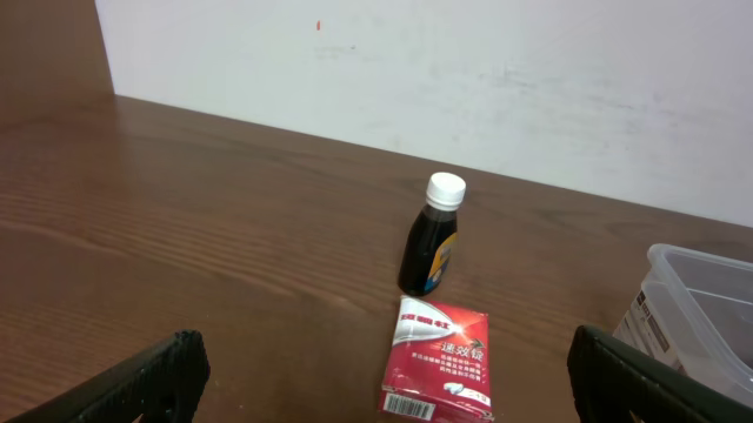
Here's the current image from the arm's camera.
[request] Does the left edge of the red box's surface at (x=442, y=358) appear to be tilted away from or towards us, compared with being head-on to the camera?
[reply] Towards
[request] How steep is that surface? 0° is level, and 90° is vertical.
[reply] 2 degrees
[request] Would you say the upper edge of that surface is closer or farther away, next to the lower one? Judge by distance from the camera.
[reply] Farther away
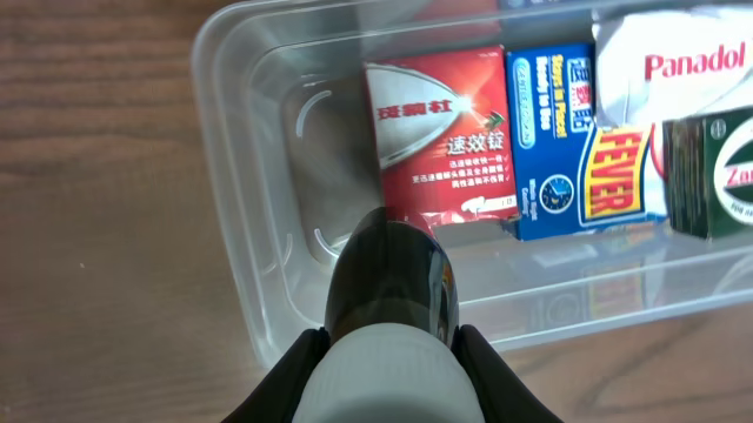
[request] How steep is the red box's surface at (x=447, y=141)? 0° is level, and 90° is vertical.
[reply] 2 degrees
